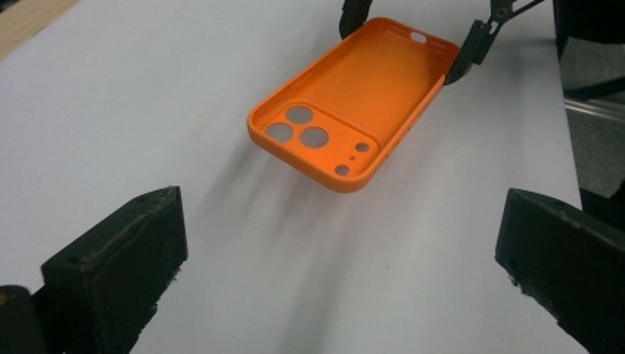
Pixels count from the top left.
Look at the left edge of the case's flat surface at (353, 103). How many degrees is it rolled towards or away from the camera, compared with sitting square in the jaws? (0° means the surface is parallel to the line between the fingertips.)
4° towards the camera

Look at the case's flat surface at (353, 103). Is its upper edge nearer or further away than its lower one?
Further away

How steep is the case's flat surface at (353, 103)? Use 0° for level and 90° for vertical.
4°

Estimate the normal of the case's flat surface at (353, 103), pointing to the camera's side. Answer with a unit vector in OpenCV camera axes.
[0.06, -0.59, -0.81]

